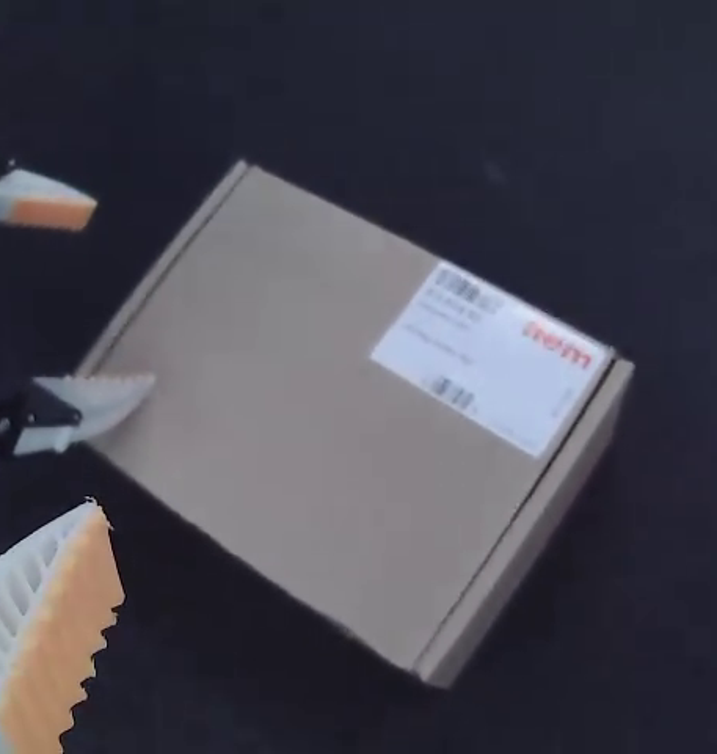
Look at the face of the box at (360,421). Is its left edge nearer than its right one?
No.
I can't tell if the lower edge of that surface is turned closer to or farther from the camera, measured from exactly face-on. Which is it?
Closer to the camera.
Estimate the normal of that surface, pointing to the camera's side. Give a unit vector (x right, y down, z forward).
x=-0.21, y=-0.38, z=-0.90
